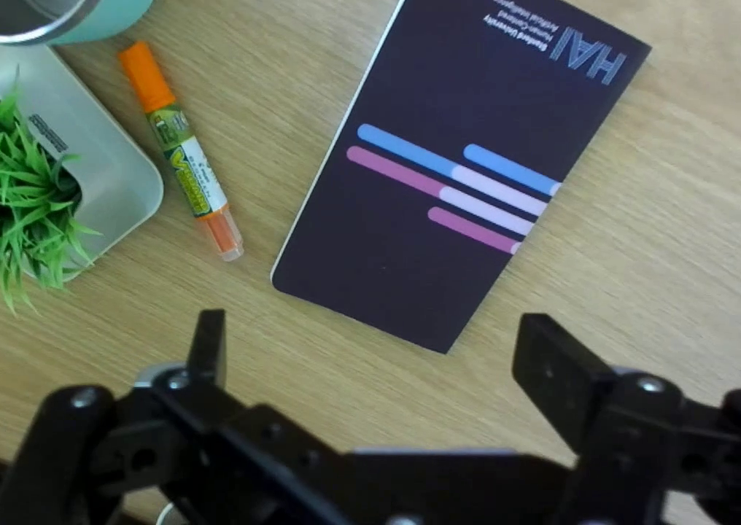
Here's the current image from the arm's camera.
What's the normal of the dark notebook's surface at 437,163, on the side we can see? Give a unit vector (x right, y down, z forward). x=0.12, y=0.39, z=-0.91
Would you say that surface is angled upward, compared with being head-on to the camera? No.
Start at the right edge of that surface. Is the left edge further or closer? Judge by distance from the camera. Closer.
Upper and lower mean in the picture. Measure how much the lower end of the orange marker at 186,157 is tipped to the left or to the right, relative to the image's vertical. 26° right.
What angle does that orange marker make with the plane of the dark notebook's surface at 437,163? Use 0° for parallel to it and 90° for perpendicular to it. 0°.
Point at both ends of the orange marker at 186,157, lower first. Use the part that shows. 236,258 and 130,45
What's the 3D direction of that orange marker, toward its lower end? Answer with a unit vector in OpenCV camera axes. x=0.33, y=0.85, z=0.41
